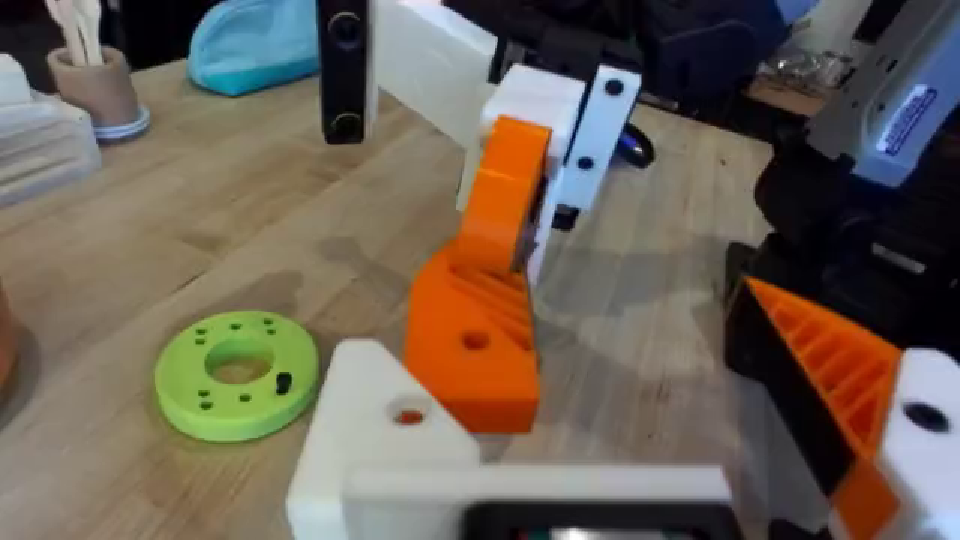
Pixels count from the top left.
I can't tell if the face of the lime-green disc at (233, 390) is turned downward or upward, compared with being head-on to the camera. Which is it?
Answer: up
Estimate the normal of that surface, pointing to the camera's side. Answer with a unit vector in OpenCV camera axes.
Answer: [0.19, -0.78, -0.60]
